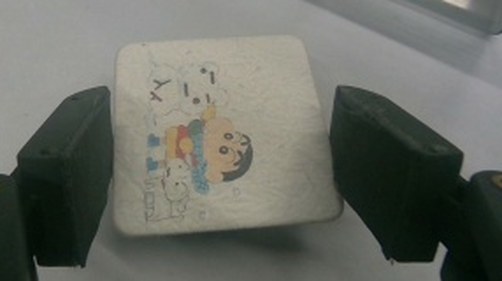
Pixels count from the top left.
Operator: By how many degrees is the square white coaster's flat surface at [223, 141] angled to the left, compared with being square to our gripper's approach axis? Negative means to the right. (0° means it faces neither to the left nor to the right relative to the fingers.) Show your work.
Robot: Normal (right, down, forward): x=0.14, y=-0.36, z=-0.92
Fingers: x=-0.14, y=-0.36, z=0.92
Result: 0
